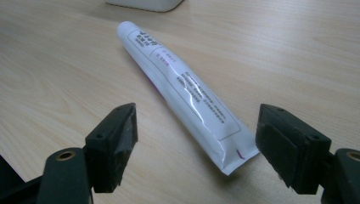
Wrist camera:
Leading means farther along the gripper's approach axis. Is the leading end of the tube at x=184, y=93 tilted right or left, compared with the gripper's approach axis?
Left

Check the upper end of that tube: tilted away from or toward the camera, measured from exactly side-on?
Away from the camera

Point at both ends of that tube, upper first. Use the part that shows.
x=122, y=22 and x=245, y=164

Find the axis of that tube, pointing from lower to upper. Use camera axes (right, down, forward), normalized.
[-0.55, -0.67, 0.50]

